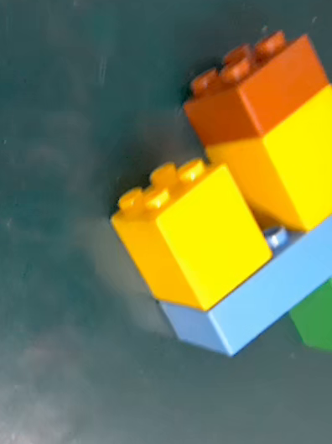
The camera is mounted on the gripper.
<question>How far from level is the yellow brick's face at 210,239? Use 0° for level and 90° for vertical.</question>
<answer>7 degrees</answer>
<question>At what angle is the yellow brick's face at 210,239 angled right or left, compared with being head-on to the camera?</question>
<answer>31 degrees right</answer>
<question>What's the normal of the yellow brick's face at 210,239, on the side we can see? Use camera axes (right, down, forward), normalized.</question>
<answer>x=0.45, y=0.05, z=-0.89</answer>
